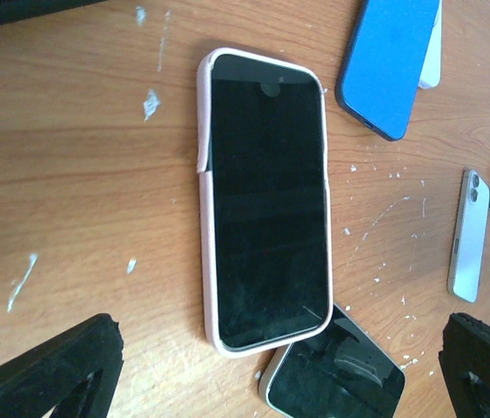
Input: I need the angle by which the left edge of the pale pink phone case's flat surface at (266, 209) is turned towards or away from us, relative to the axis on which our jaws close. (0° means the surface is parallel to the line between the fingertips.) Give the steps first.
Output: Normal (right, down, forward): (0.57, 0.00, -0.82)
Line between the fingertips: (0.99, -0.01, -0.11)
Result: 41° towards
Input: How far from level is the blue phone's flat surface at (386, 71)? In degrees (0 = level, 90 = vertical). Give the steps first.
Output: Normal (right, down, forward): (0.44, 0.01, -0.90)
Up: (0.59, 0.00, -0.81)
Result: 10°
